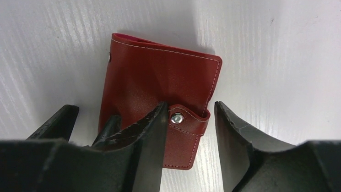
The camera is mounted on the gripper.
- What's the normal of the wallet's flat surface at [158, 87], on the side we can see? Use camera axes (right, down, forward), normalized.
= (-0.04, 0.43, -0.90)
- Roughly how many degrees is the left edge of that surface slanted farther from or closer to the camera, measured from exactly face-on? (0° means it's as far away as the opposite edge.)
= 6° farther
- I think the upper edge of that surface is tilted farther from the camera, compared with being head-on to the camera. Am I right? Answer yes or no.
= no
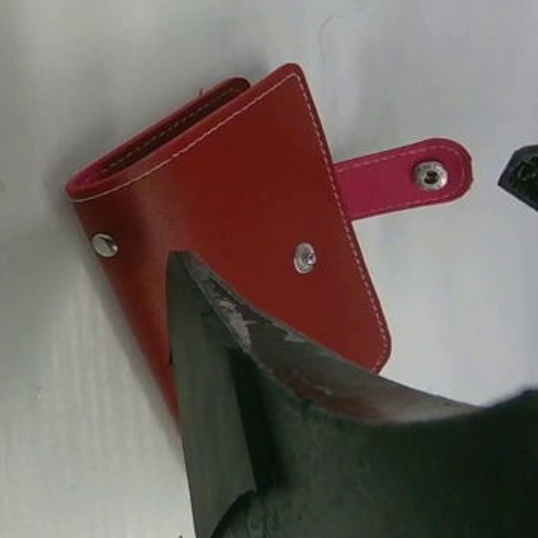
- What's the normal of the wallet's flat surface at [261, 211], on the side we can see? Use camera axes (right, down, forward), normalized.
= (0.71, 0.14, -0.69)
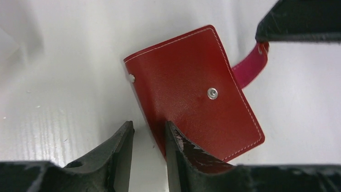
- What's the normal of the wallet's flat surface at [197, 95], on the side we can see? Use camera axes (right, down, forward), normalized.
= (0.23, -0.08, -0.97)
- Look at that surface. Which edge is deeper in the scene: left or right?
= right
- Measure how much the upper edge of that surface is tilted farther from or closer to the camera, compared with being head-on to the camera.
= 5° farther
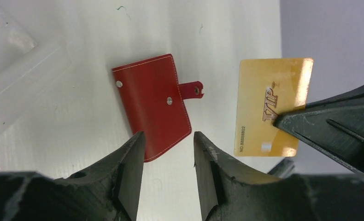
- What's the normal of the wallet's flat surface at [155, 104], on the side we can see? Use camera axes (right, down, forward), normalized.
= (0.72, 0.00, -0.70)
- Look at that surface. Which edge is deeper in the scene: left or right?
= right
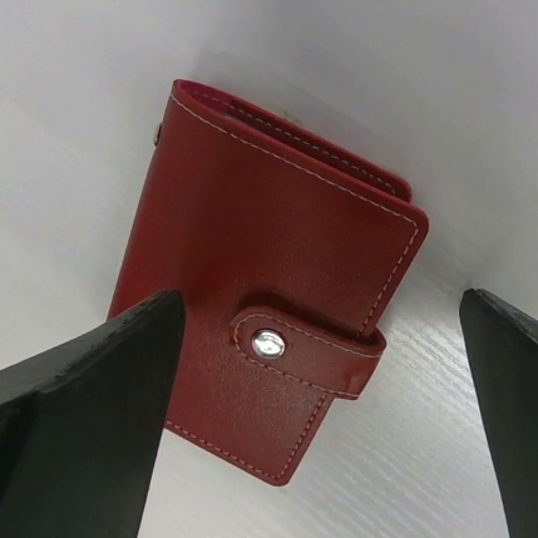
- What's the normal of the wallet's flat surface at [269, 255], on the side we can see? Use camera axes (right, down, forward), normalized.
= (-0.31, 0.38, -0.87)
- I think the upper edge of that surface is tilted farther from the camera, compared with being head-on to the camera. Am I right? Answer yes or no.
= no
